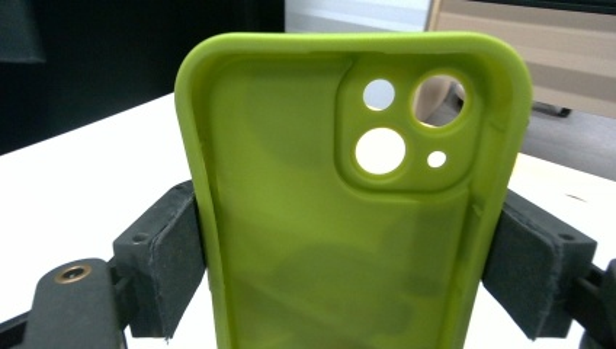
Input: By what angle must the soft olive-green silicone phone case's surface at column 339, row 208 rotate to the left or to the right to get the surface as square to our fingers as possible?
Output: turn it to the right by 1°
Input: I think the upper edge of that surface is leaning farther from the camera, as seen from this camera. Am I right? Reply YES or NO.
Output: NO
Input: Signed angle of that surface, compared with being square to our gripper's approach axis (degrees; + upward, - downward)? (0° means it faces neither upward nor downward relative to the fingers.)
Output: -2
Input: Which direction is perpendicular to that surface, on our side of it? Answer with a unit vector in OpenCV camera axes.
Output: (-0.02, 0.32, -0.95)
